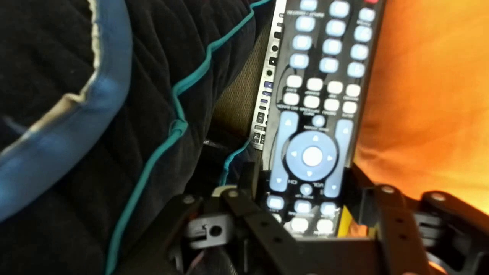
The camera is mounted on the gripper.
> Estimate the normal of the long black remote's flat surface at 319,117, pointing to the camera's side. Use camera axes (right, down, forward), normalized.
x=-0.05, y=0.12, z=-0.99
